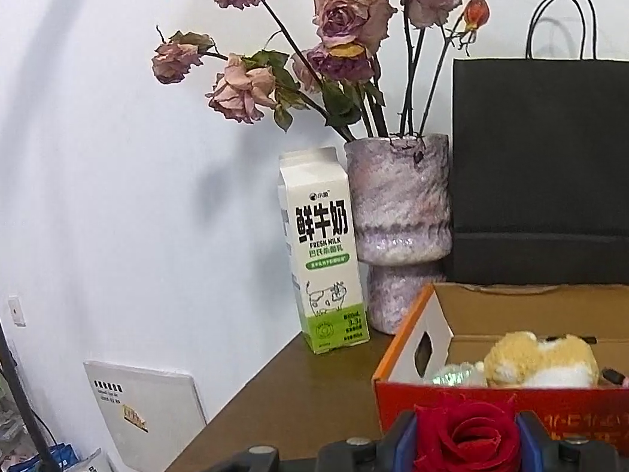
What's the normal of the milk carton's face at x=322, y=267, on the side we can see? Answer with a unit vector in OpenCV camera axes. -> [0.20, 0.12, -0.97]
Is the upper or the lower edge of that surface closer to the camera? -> The upper edge
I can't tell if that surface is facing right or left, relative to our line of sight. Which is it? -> Right
